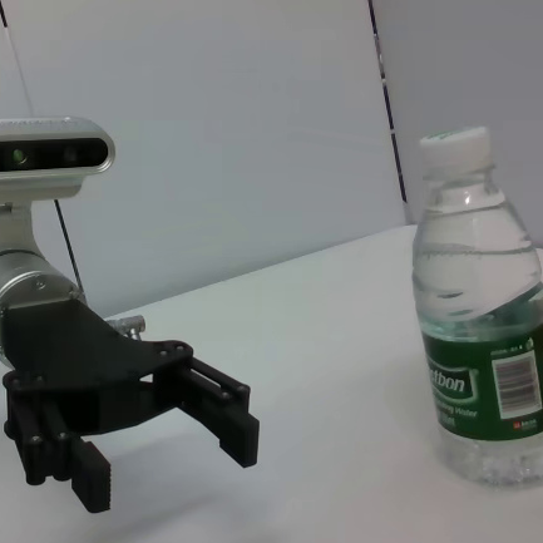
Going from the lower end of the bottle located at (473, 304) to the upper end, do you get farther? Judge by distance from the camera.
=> no
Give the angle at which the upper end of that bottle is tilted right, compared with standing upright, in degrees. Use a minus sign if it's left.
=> 3
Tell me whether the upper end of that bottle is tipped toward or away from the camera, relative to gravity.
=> away
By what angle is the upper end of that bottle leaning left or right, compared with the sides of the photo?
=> left by 6 degrees
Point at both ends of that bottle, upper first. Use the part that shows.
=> (455, 130) and (493, 485)
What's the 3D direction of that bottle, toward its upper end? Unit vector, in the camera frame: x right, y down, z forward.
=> (-0.13, -0.98, -0.14)
